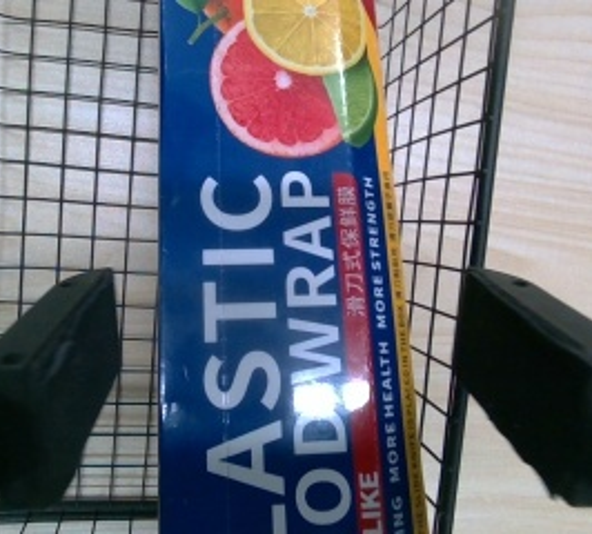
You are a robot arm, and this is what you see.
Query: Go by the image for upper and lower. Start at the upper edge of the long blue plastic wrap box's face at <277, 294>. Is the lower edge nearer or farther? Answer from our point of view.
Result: Nearer.
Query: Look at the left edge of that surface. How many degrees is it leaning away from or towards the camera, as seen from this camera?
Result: Towards by 10 degrees.
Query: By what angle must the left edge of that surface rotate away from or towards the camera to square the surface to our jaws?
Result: Turn it away from the camera by 6 degrees.
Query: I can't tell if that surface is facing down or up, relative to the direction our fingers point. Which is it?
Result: Up.
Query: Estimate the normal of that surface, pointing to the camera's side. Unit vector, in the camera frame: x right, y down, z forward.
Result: x=0.21, y=-0.20, z=-0.96
